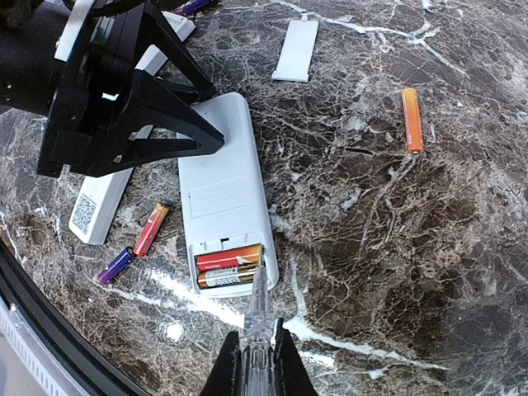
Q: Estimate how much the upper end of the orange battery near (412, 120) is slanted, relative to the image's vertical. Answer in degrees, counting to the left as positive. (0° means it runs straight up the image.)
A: 5
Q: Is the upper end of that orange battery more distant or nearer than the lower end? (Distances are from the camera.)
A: more distant
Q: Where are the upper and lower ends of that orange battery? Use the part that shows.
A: (409, 88) and (415, 152)
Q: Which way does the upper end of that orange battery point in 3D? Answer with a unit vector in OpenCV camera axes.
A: x=0.09, y=-0.98, z=0.15
